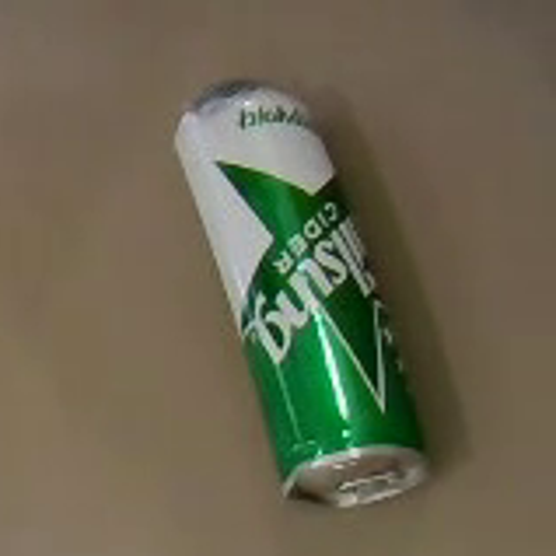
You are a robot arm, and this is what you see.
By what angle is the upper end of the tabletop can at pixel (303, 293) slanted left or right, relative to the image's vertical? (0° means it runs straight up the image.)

left by 20°

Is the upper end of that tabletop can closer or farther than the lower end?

farther

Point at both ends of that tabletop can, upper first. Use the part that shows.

(217, 90) and (370, 502)

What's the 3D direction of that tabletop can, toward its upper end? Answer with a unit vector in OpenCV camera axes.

[-0.29, -0.87, 0.39]

